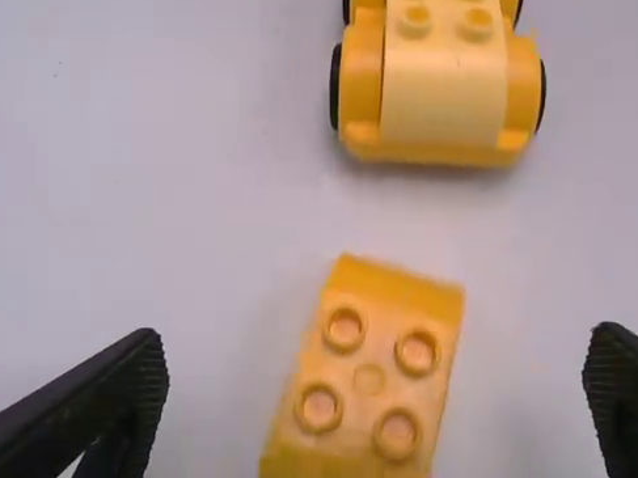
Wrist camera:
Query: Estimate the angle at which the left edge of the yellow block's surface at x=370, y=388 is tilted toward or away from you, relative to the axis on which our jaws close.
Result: 1 degree toward.
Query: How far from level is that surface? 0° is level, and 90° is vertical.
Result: 2 degrees.
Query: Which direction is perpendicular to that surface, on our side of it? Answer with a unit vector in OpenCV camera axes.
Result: (-0.08, -0.39, -0.92)
